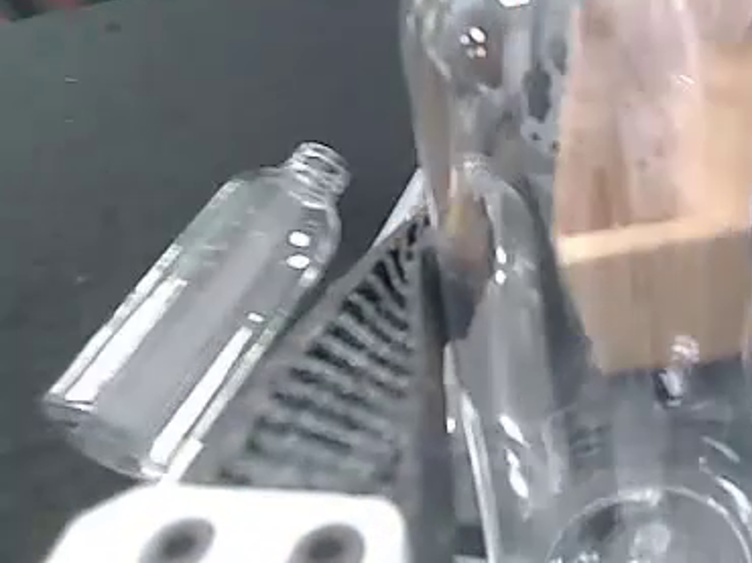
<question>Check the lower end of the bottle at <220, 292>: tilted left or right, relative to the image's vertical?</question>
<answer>Left.</answer>
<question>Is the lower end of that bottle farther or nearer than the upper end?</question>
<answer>Nearer.</answer>
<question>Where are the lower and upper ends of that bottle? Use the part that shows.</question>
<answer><90, 456> and <334, 151></answer>
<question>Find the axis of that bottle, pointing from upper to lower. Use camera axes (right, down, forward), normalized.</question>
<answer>x=-0.48, y=0.75, z=-0.45</answer>
